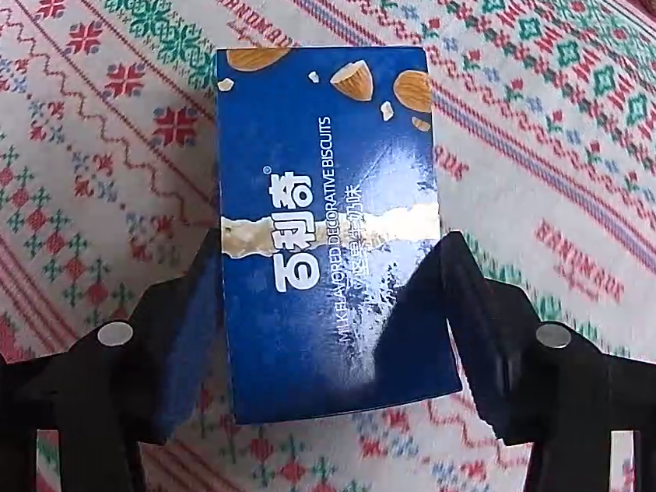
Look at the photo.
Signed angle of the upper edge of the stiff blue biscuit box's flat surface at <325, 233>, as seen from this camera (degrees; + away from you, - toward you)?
5
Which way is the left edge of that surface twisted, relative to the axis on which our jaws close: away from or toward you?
Toward me.
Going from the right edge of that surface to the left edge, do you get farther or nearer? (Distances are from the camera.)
Nearer.
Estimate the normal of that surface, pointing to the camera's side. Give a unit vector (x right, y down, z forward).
x=0.15, y=-0.07, z=-0.99
